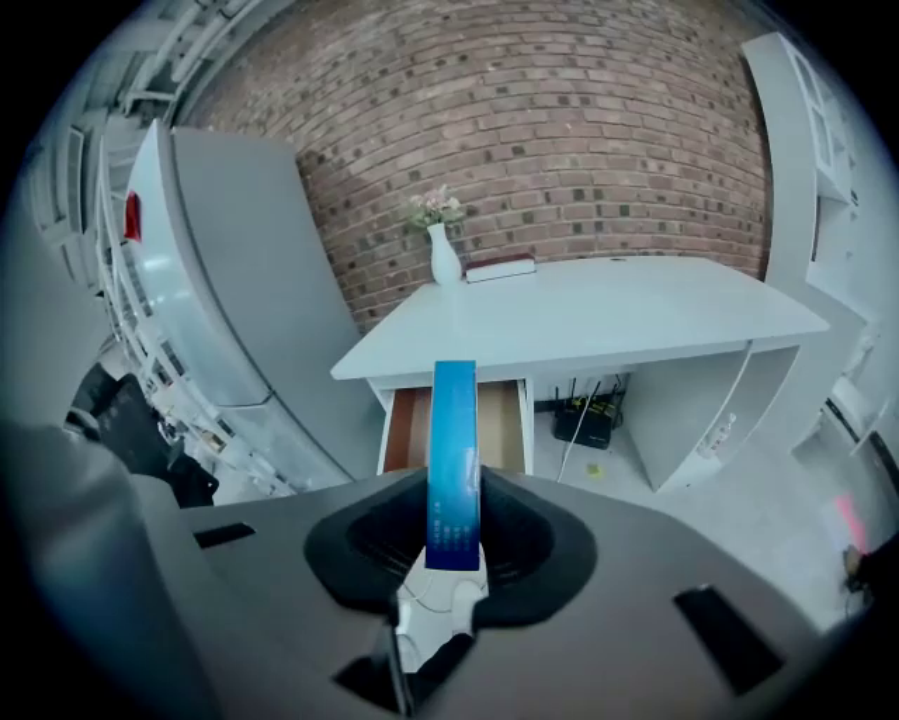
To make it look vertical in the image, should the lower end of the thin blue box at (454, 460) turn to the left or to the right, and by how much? Turn it right by 1°.
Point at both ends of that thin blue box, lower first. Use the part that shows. (453, 570) and (456, 361)
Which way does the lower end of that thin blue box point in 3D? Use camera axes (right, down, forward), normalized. [-0.02, 0.93, -0.38]
